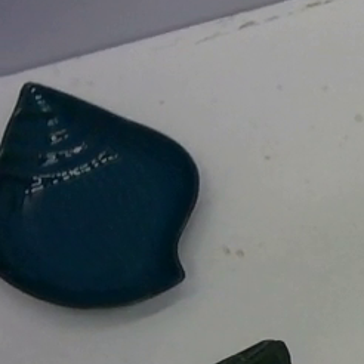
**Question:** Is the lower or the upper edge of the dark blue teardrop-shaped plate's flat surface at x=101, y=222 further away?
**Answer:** The upper edge

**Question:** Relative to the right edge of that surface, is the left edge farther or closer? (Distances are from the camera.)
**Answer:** Farther

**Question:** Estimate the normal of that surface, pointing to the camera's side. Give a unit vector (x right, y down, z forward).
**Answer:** x=-0.13, y=-0.47, z=-0.87

